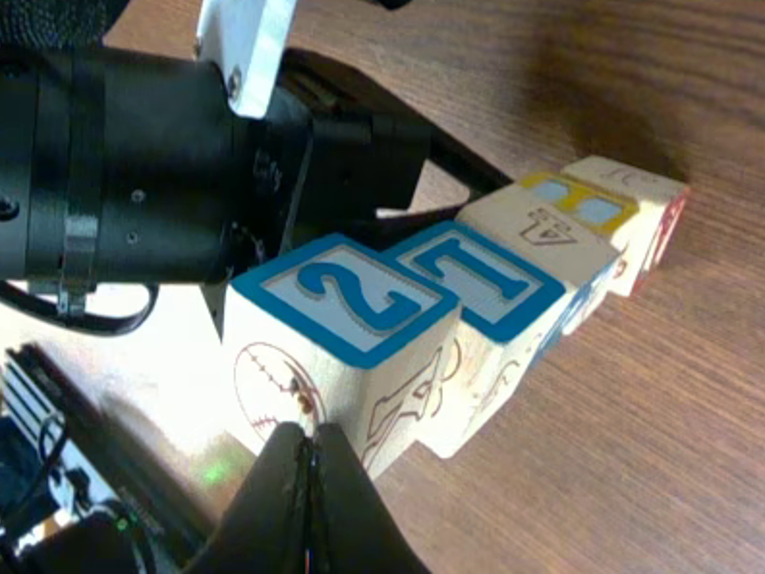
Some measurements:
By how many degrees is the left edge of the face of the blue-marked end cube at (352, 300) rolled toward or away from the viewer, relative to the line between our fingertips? 10° toward.
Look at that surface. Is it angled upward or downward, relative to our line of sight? Up.
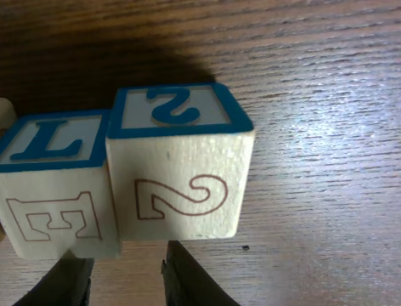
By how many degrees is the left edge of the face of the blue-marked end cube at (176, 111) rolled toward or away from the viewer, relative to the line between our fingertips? 5° away.
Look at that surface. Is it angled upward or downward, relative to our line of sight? Up.
